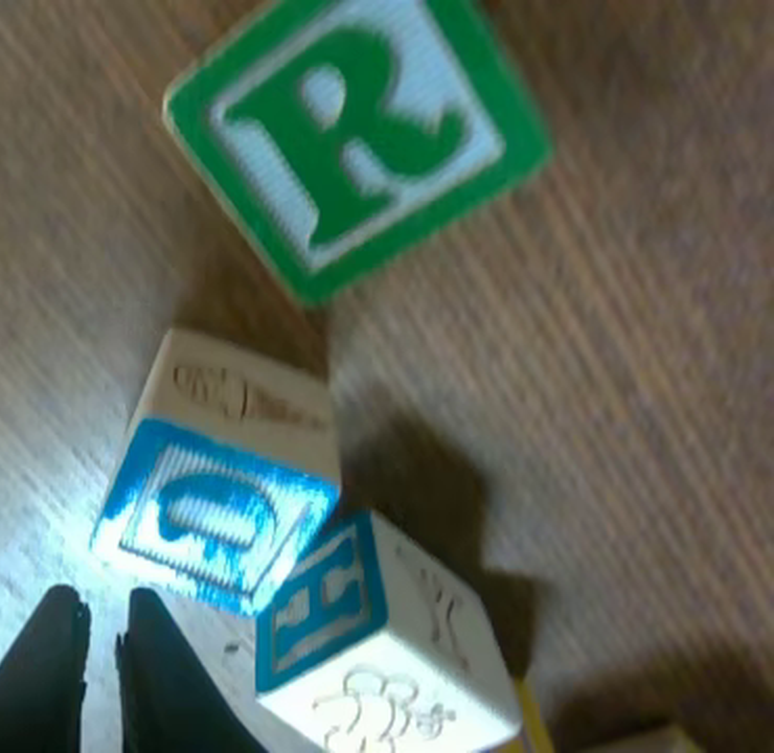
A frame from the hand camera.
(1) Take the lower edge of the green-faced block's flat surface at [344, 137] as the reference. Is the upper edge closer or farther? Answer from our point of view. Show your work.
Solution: Normal (right, down, forward): [0.14, 0.47, -0.87]
Result: Closer.
